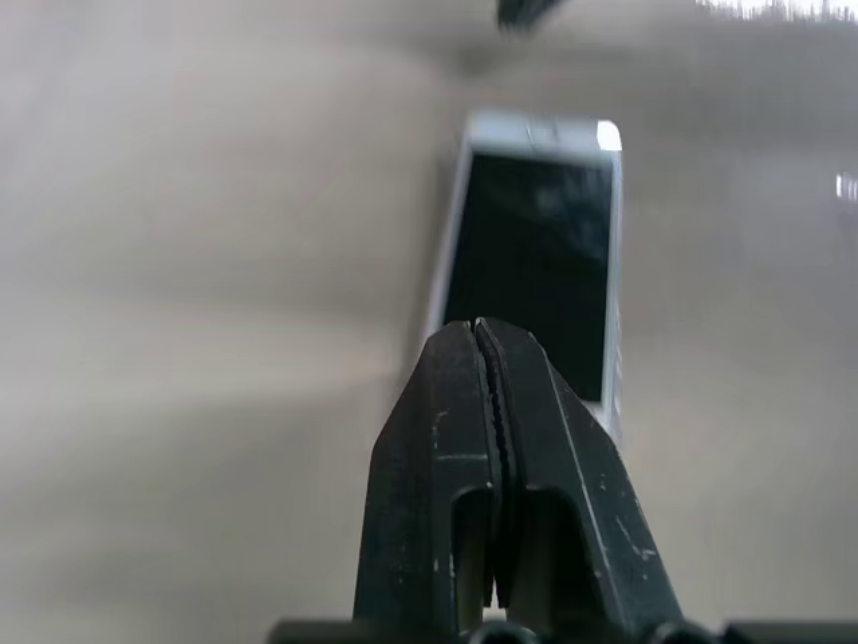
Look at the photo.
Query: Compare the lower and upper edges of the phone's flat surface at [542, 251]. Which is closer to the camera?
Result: lower
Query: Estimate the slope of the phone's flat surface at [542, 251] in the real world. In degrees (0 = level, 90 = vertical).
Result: 1 degree
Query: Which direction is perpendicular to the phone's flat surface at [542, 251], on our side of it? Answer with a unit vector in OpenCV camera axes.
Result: (-0.01, -0.45, -0.89)
